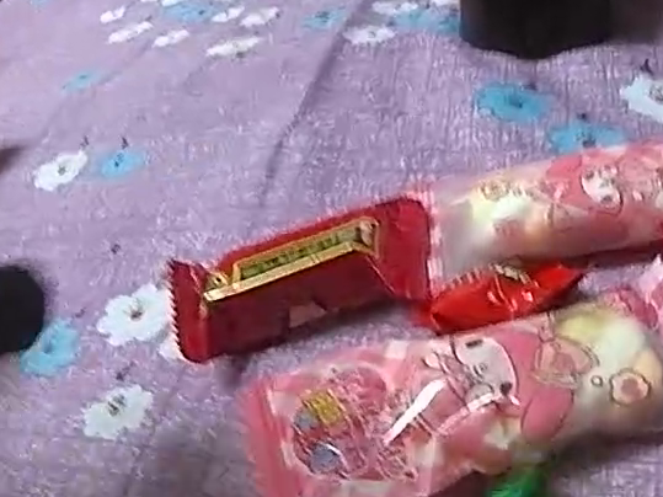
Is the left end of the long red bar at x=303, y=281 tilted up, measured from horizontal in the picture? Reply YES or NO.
NO

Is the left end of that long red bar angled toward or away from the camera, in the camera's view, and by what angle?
Away from the camera by 7 degrees

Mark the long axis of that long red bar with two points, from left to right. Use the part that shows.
x=170, y=326 and x=439, y=240

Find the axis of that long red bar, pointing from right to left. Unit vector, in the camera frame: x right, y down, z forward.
[-0.95, 0.29, 0.07]

